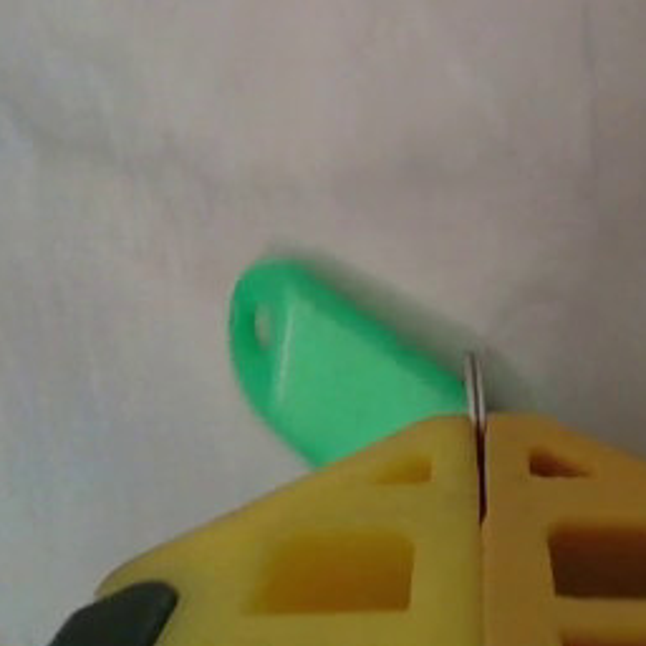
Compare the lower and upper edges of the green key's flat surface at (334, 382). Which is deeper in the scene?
Lower
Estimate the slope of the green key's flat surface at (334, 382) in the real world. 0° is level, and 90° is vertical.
2 degrees
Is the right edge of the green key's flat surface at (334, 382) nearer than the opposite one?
Yes
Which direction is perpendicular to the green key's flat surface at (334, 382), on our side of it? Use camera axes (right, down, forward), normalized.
x=-0.75, y=0.19, z=-0.63
